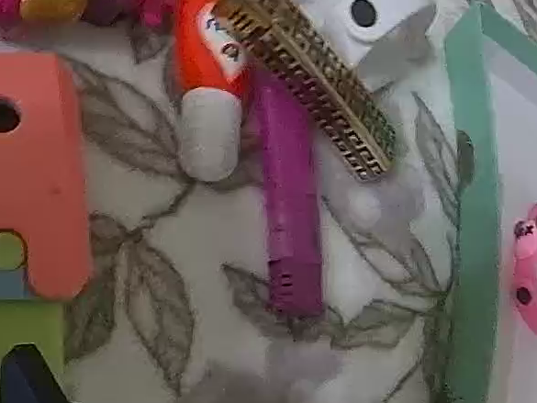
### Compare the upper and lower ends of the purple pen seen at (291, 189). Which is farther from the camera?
Upper

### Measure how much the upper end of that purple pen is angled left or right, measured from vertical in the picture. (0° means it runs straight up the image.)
6° left

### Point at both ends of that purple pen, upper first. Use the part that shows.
(271, 62) and (297, 317)

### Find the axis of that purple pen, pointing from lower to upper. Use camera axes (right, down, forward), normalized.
x=-0.08, y=-0.94, z=0.33

